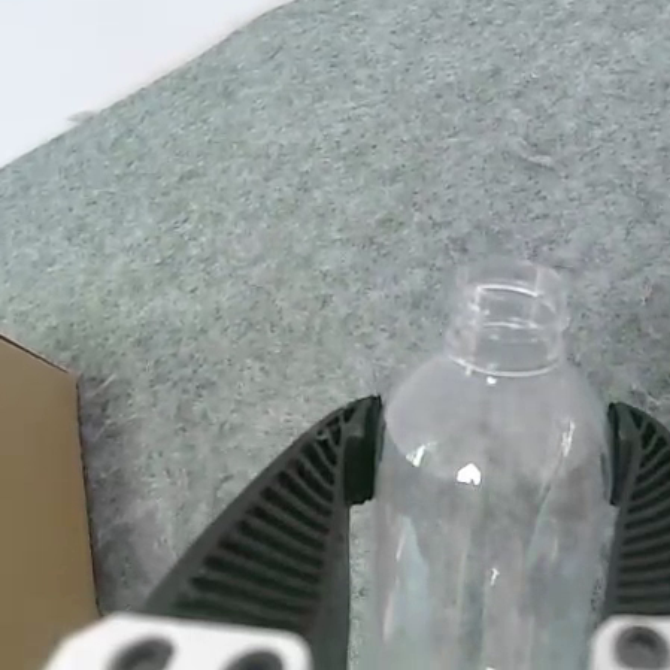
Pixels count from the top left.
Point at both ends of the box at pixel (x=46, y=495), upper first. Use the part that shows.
(x=45, y=336) and (x=52, y=666)
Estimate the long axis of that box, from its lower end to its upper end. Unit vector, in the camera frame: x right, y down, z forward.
(-0.25, -0.72, 0.65)
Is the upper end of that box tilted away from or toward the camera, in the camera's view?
Away
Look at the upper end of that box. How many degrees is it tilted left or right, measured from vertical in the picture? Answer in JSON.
{"direction": "left", "degrees": 1}
